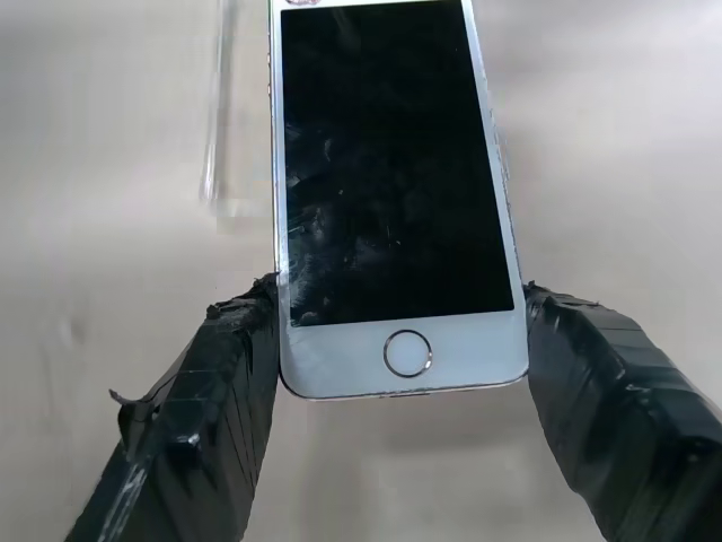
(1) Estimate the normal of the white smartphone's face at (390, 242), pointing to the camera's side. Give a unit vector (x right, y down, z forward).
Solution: (0.00, -0.26, -0.96)
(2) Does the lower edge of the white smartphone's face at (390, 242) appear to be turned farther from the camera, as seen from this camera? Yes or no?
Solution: no
